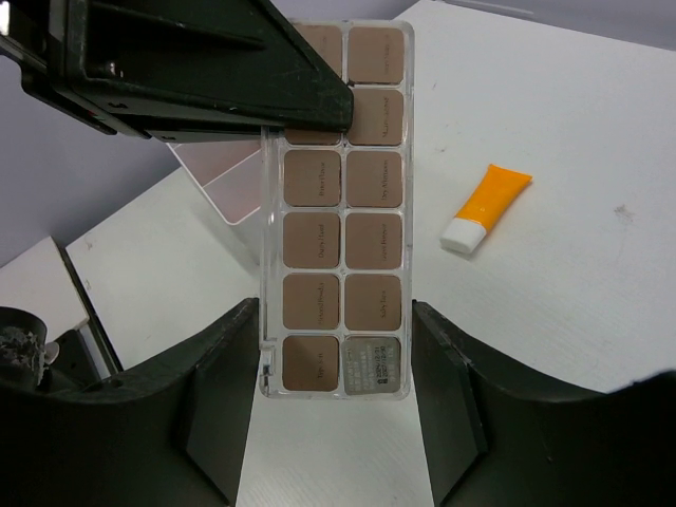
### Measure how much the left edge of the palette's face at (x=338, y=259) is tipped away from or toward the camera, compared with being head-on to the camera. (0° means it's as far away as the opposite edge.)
7° toward the camera.

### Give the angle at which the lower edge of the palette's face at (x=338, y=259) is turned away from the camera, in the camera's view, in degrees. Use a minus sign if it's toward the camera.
1

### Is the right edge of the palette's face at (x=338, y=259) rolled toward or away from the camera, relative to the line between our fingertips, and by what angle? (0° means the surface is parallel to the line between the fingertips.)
8° away from the camera.

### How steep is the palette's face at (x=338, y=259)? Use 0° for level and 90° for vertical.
42°.

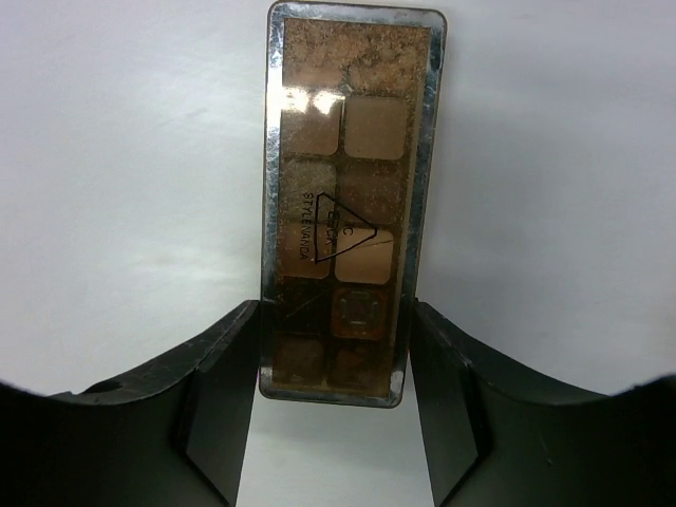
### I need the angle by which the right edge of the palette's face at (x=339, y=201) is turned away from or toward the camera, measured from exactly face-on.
1° toward the camera.

